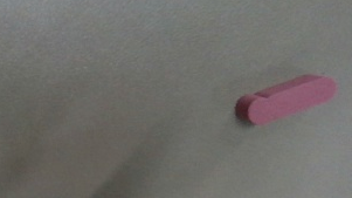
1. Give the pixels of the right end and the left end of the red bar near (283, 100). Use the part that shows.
(335, 82) and (235, 116)
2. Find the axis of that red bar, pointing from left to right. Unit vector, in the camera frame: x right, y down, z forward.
[0.90, -0.33, 0.28]
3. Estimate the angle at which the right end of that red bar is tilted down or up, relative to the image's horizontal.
18° up
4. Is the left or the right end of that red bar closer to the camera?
the left end
